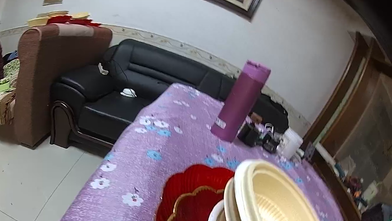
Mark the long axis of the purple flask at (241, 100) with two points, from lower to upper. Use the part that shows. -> (220, 138) and (259, 63)
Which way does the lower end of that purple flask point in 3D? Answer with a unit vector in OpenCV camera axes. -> x=-0.42, y=0.89, z=0.16
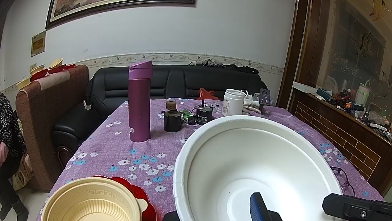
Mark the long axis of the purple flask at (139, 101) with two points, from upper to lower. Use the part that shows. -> (141, 60) and (140, 142)
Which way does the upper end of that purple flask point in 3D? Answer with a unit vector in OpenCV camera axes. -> x=0.08, y=-0.98, z=-0.20
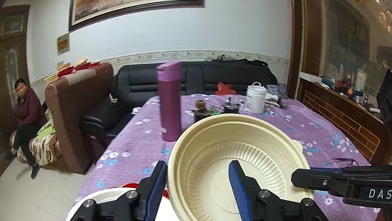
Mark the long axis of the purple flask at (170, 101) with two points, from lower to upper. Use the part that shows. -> (173, 141) and (168, 60)
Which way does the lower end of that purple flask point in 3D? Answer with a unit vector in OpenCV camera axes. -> x=0.01, y=0.96, z=0.28
